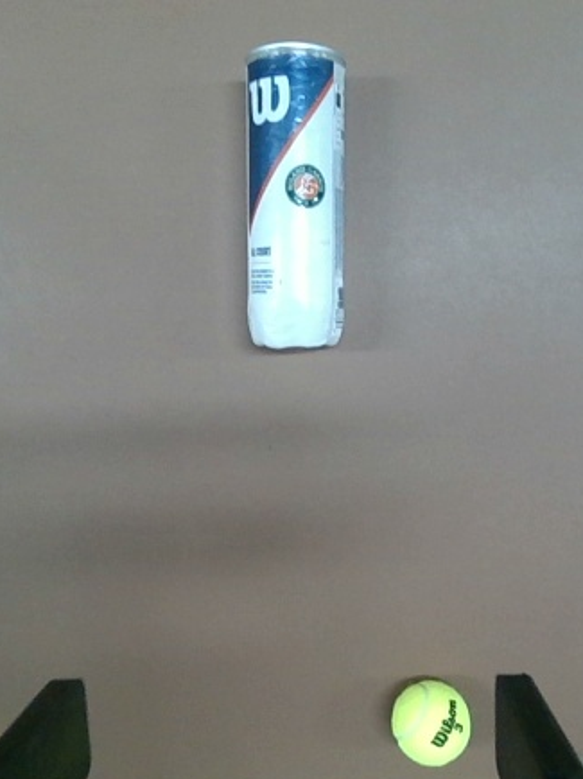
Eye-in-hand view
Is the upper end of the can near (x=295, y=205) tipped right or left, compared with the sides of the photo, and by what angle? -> 1 degree right.
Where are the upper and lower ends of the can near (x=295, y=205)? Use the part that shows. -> (x=297, y=42) and (x=294, y=349)
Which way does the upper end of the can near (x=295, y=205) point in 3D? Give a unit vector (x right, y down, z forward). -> (0.01, -0.99, -0.12)
